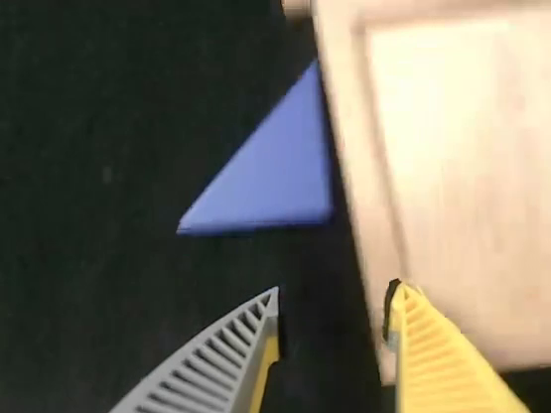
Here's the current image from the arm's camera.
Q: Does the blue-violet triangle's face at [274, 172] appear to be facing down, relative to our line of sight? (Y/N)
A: N
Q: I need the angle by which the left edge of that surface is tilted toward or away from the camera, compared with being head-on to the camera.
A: Away by 9 degrees.
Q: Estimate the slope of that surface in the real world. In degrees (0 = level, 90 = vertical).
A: 1 degree.
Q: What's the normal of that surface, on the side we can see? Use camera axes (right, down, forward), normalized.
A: [-0.16, -0.11, -0.98]
